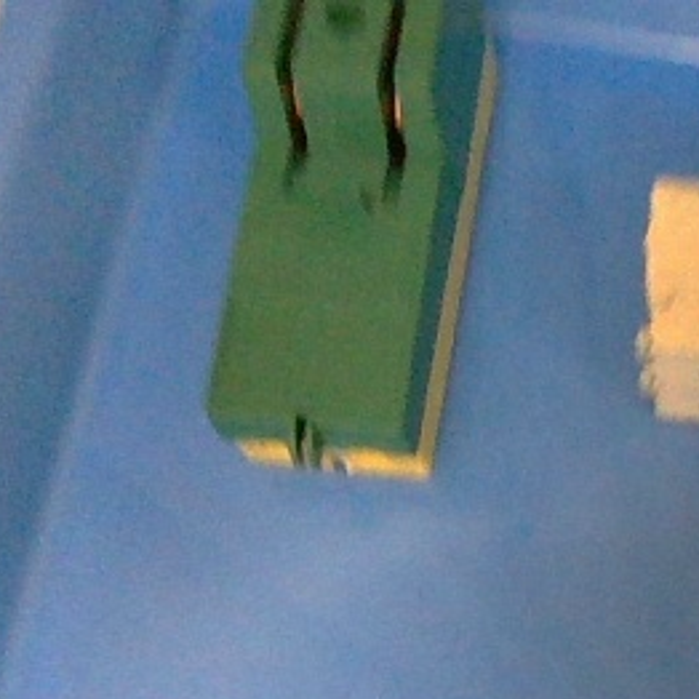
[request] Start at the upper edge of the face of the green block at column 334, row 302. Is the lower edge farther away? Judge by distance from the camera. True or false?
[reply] false
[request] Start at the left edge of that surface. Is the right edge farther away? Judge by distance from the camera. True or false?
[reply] false
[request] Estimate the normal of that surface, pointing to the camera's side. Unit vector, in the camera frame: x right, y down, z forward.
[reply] (-0.28, -0.43, -0.86)
